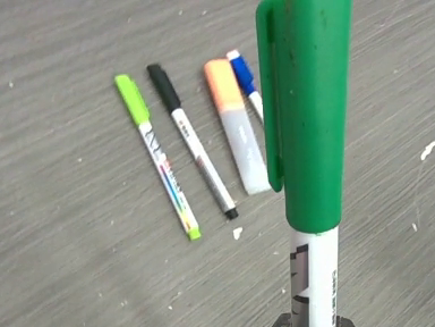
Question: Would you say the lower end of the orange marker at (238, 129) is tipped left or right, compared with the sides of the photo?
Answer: right

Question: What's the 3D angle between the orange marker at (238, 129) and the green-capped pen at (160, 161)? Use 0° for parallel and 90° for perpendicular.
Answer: 5°

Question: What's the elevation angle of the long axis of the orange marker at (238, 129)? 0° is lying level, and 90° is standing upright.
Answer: 3°

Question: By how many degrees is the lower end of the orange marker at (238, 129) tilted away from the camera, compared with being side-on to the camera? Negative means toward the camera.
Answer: -18

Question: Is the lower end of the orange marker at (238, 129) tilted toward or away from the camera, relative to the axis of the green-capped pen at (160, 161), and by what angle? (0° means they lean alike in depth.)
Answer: 1° away

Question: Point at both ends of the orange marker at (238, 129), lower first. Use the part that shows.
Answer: (260, 192) and (214, 59)

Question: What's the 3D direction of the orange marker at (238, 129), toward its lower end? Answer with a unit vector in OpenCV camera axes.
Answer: [0.30, 0.92, -0.25]

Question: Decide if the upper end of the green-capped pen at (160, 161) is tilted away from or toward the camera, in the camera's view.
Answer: away

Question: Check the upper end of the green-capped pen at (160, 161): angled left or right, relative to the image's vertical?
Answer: left

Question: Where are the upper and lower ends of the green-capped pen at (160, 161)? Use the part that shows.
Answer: (121, 74) and (195, 239)

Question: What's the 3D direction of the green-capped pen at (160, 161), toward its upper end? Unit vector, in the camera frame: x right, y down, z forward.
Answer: [-0.39, -0.88, 0.27]

